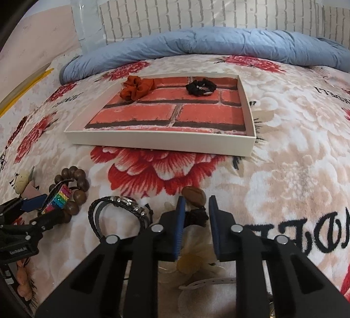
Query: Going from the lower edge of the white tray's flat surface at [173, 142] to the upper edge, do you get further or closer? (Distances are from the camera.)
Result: Closer
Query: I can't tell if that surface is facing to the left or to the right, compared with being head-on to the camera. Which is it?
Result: Left
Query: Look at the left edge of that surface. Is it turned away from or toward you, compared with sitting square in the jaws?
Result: Away
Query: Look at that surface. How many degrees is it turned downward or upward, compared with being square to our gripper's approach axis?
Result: Down by 38°
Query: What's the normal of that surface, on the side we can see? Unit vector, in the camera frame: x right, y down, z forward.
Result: x=-0.24, y=0.78, z=-0.58
